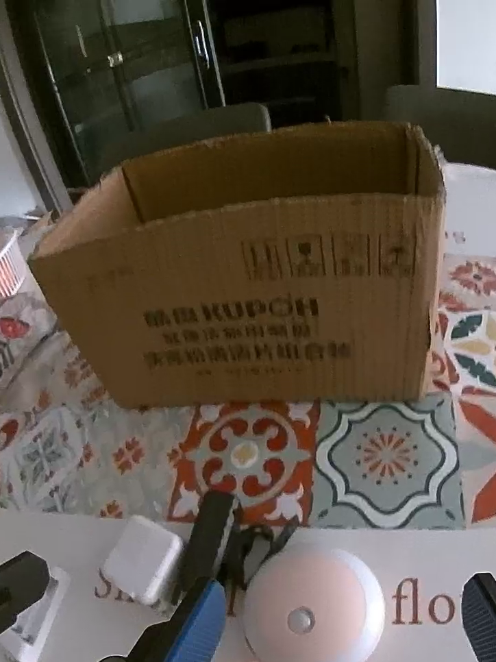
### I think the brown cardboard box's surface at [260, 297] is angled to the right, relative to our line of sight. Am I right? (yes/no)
No

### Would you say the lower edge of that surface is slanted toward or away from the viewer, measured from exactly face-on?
Away

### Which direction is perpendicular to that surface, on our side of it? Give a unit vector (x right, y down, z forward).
(-0.18, 0.69, -0.70)

